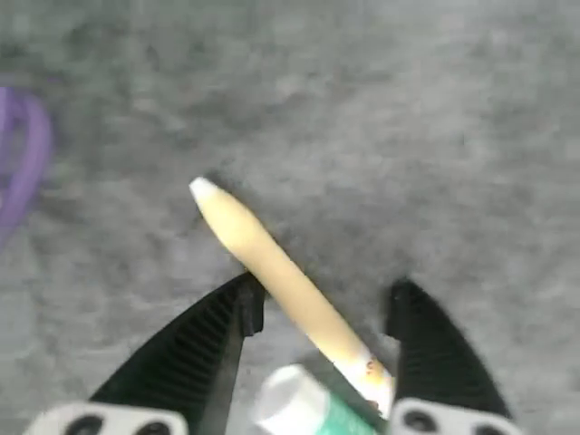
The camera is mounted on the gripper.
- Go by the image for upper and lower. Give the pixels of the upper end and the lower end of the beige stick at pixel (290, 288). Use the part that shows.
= (194, 179) and (395, 408)
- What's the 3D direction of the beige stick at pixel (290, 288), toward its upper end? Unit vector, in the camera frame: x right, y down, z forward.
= [-0.62, -0.75, -0.24]
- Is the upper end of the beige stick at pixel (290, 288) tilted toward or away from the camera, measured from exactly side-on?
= Toward.
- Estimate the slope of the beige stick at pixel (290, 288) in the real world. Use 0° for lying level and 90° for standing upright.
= 3°.
